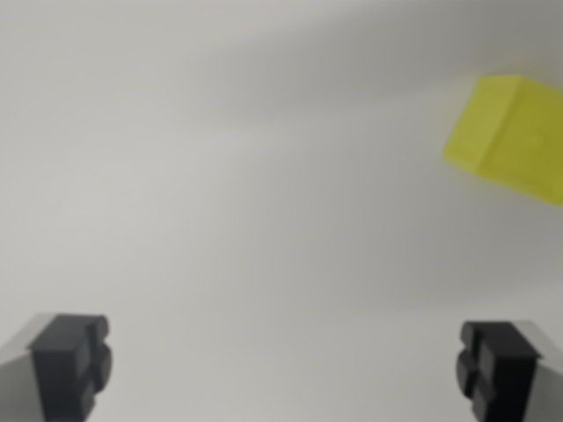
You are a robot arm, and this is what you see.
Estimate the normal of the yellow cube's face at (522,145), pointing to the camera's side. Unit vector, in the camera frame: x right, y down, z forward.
(0.01, 0.28, -0.96)
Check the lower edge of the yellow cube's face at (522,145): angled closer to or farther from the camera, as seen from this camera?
farther from the camera
